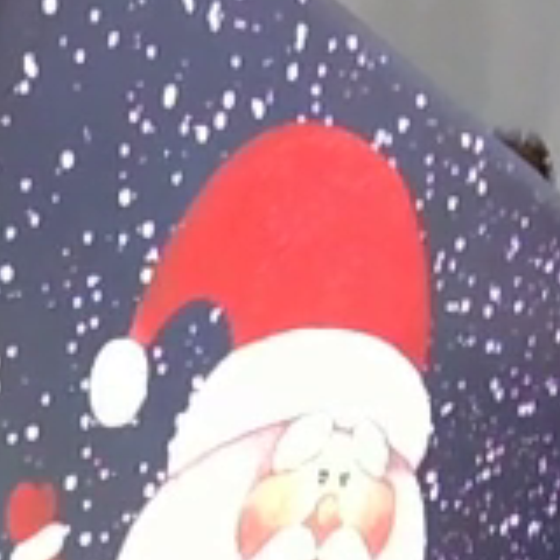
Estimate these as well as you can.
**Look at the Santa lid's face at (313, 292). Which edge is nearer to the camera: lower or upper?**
Upper.

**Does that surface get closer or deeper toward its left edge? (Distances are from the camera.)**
Closer.

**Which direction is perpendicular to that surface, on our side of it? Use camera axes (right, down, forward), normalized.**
x=0.79, y=0.16, z=-0.59

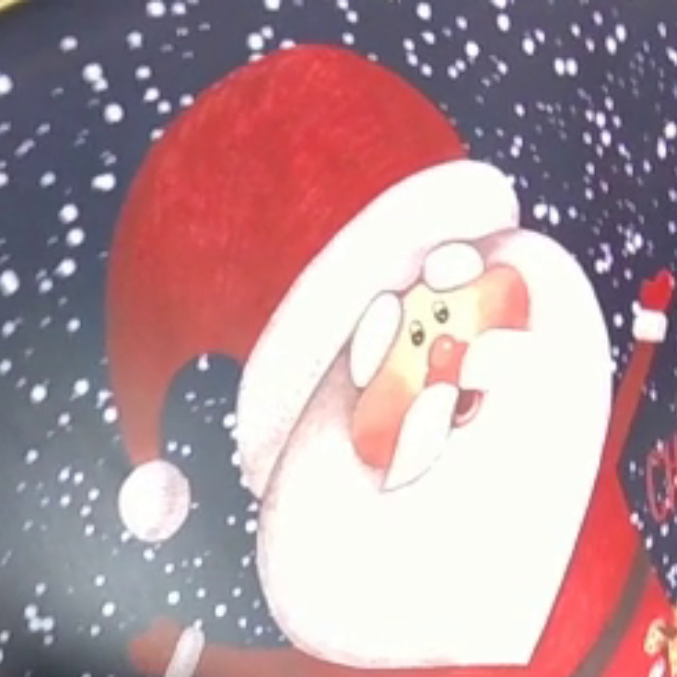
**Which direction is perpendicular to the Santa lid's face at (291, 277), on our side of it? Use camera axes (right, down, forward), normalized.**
x=0.66, y=0.01, z=-0.75

